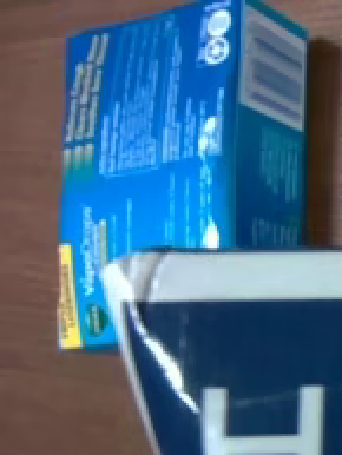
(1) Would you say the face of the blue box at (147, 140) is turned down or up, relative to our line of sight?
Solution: up
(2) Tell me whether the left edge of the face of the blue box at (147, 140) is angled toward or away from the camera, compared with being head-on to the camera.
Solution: away
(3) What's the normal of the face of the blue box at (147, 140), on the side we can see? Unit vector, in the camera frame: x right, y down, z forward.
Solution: (-0.80, -0.25, -0.54)
